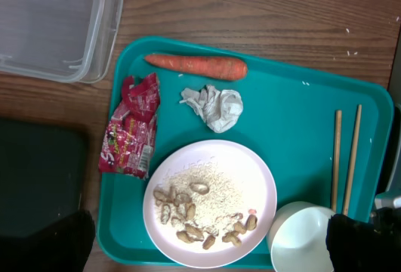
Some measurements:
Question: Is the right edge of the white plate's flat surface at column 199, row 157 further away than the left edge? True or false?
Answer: True

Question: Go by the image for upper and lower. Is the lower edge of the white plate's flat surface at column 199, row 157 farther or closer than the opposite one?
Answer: Farther

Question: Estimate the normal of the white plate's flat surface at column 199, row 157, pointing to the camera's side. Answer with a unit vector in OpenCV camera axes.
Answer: (0.15, 0.14, -0.98)

